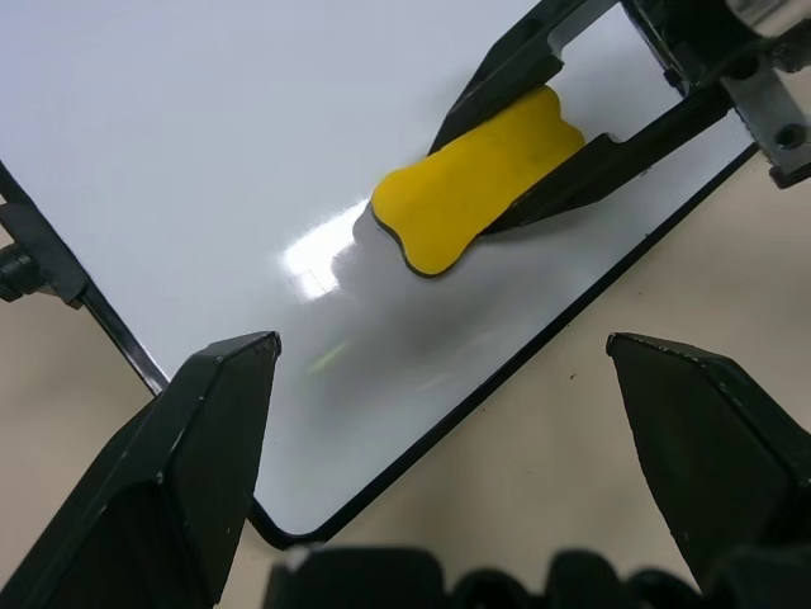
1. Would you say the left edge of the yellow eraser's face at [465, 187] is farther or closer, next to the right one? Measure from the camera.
closer
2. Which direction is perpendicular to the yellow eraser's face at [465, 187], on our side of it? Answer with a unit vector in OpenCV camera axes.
(0.09, 0.01, -1.00)
